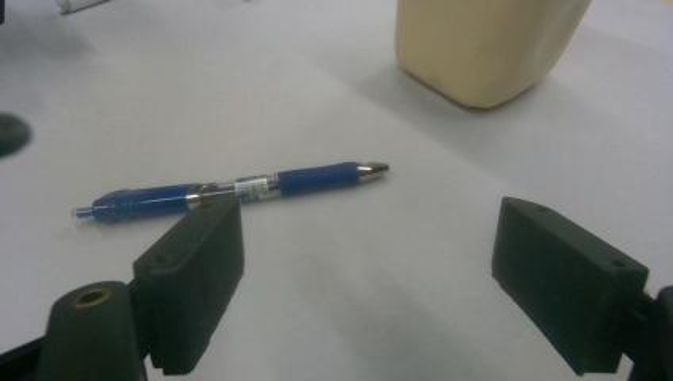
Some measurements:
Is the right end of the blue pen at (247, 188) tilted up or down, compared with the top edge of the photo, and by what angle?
Up by 8 deg.
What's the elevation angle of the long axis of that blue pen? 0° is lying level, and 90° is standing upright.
0 deg.
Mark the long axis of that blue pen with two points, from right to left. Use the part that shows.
(388, 169) and (73, 212)
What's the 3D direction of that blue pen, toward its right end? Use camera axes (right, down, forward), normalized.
(0.99, -0.14, 0.09)
